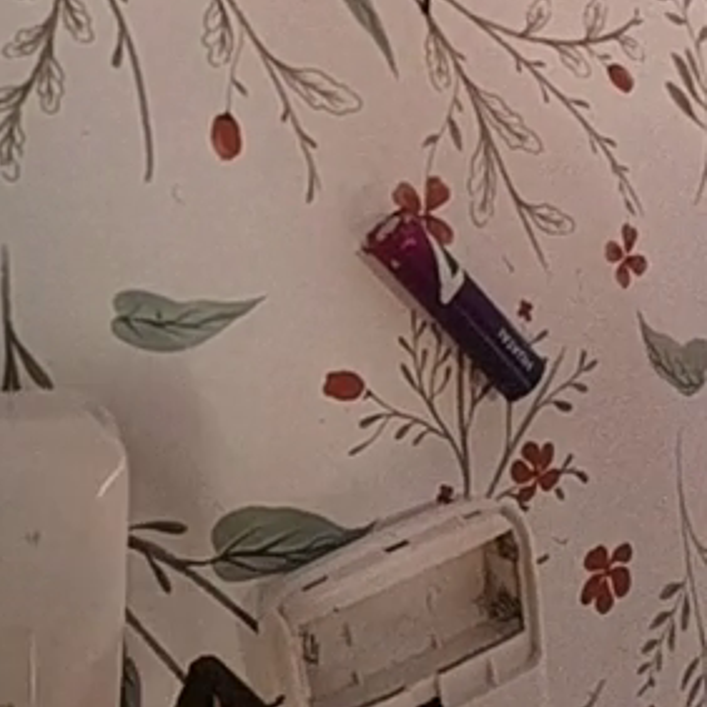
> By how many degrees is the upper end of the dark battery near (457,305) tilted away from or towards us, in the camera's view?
Towards by 24°
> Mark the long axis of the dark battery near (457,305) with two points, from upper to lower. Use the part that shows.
(377,224) and (533,388)
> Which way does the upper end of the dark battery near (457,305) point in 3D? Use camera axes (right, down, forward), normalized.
x=-0.69, y=-0.63, z=-0.36
